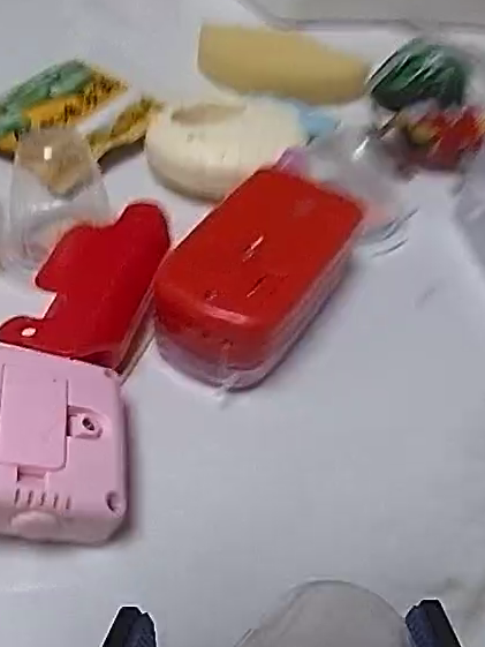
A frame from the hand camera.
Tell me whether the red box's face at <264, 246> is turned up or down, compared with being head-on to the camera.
Up
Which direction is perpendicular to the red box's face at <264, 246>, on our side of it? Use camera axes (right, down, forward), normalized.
x=0.14, y=-0.66, z=-0.74
